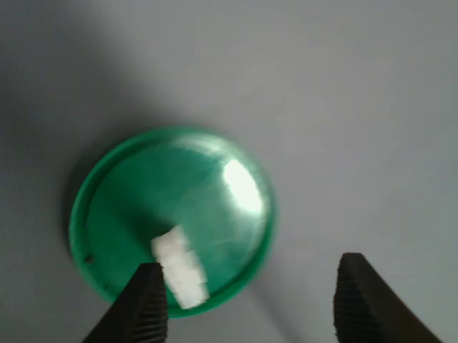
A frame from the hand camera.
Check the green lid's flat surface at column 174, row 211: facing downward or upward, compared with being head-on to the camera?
down

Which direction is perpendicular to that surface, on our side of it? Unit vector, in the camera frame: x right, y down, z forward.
x=0.21, y=0.31, z=-0.93

